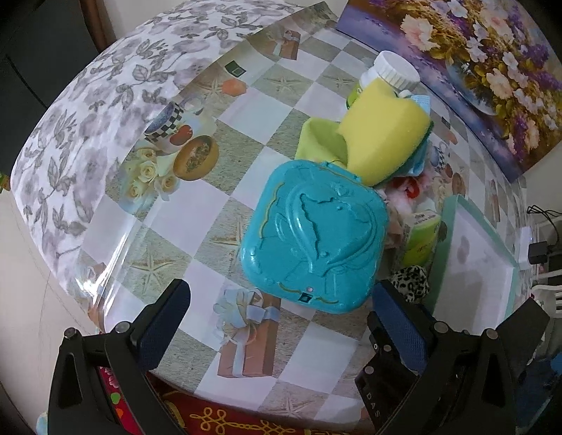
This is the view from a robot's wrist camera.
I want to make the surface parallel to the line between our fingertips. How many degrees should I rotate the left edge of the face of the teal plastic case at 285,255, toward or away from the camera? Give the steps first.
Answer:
Normal (right, down, forward): [0.11, -0.16, -0.98]
Line between the fingertips: [1.00, 0.01, 0.02]
Result: Turn it 5 deg away from the camera
